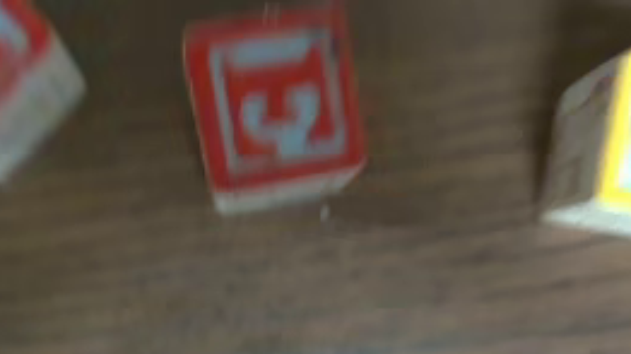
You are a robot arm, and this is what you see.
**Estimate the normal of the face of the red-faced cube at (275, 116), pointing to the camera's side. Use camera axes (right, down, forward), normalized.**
[0.09, -0.15, -0.98]

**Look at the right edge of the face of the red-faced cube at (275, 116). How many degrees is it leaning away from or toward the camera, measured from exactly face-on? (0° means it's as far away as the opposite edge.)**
3° away from the camera

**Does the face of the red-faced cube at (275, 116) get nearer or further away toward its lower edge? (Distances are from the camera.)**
nearer

